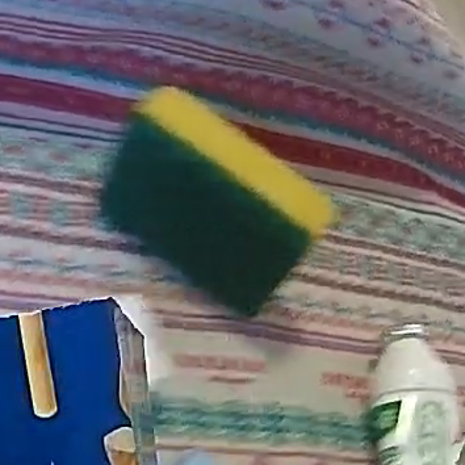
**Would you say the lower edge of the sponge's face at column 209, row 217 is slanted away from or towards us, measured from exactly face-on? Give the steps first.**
Normal (right, down, forward): [-0.39, 0.54, -0.75]
Result: away

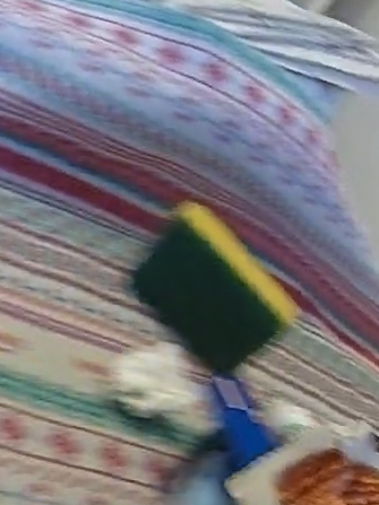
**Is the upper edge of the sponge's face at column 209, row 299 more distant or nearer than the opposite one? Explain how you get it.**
Normal (right, down, forward): [-0.27, 0.35, -0.90]
Result: nearer

